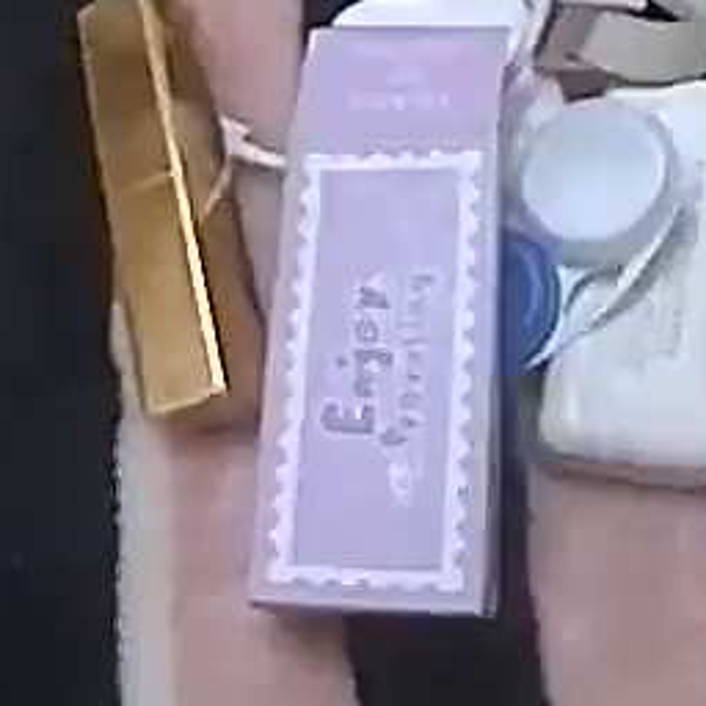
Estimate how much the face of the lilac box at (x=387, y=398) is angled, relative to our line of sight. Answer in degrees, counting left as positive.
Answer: 10
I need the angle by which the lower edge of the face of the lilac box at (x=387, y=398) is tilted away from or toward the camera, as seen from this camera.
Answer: 10° toward the camera
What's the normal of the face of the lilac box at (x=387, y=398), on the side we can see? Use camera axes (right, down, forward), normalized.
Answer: [-0.19, -0.20, -0.96]
